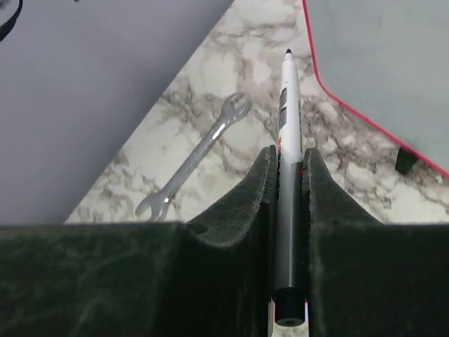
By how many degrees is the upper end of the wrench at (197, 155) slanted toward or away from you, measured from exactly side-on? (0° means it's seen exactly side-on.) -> 4° toward
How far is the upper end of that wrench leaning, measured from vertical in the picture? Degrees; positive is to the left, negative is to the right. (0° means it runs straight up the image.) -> -39
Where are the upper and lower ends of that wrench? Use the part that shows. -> (245, 96) and (144, 220)
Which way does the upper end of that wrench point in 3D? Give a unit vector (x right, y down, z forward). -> (0.61, -0.79, -0.06)
